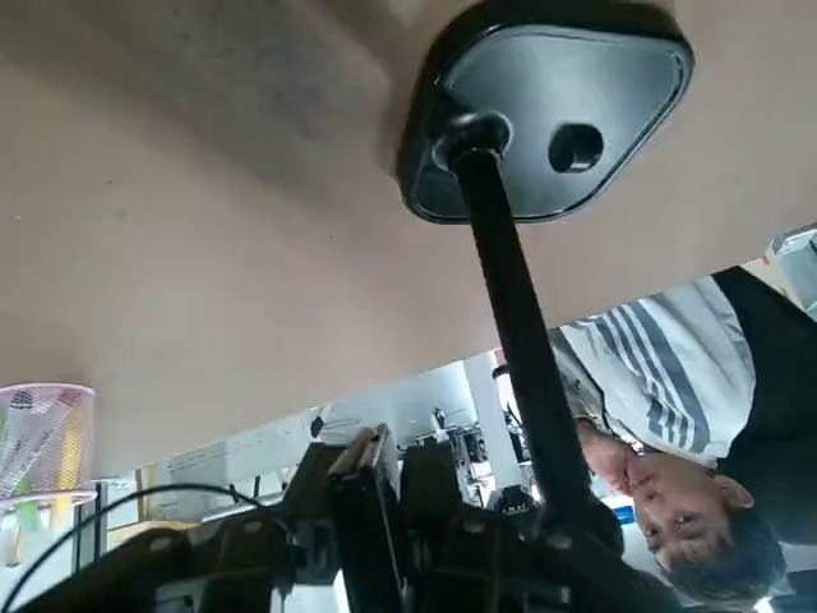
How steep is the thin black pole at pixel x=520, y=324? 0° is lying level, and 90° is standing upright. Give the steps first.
Ends: upper x=472, y=148; lower x=570, y=509
Axis, lower to upper (right, down, forward): (-0.16, -0.90, 0.41)
Up: (0.21, 0.90, -0.37)
Result: 86°

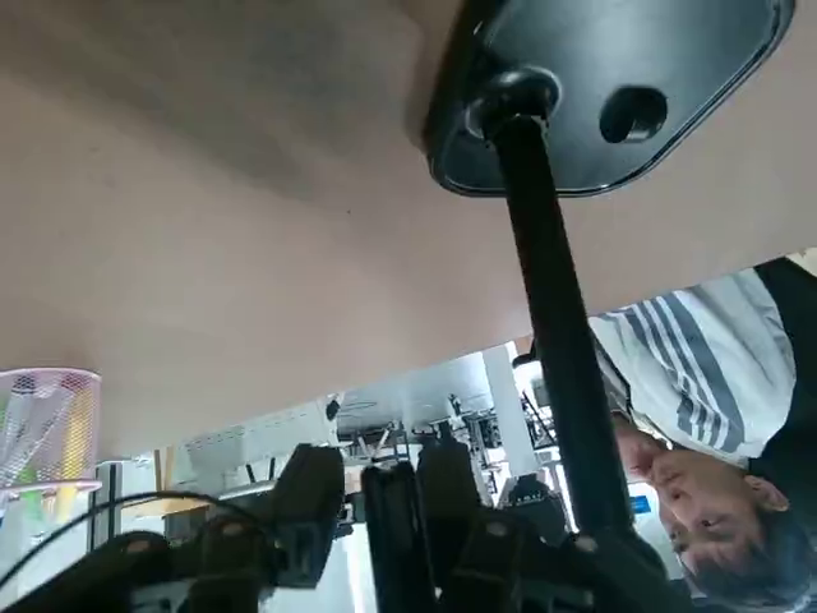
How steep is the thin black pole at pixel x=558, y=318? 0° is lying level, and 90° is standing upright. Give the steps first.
Ends: upper x=512, y=117; lower x=605, y=530
Axis, lower to upper (right, down, forward): (-0.12, -0.94, 0.31)
Up: (0.18, 0.92, -0.35)
Result: 86°

